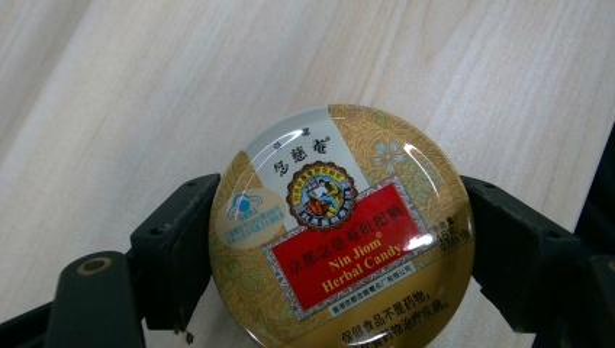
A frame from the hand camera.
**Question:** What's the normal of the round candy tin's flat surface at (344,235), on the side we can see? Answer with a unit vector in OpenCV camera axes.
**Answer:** [0.01, -0.09, -1.00]

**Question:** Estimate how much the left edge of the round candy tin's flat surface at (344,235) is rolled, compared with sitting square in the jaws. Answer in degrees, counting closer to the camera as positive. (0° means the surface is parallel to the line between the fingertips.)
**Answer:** 0

